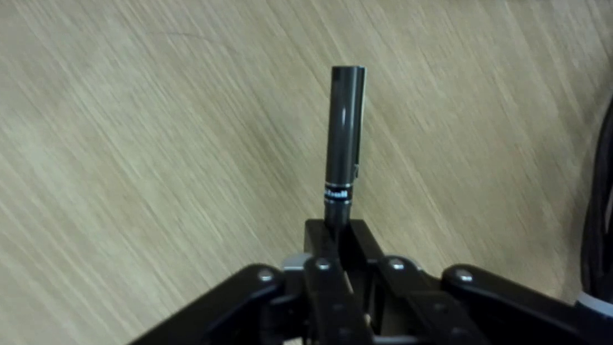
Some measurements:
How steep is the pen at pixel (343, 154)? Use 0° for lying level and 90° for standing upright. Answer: 1°
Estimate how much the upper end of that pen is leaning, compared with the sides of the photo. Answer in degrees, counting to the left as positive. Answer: -6
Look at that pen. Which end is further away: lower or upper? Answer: lower
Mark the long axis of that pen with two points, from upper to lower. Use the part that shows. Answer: (352, 65) and (335, 239)
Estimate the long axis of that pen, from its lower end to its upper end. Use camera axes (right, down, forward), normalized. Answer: x=0.07, y=-0.98, z=-0.21
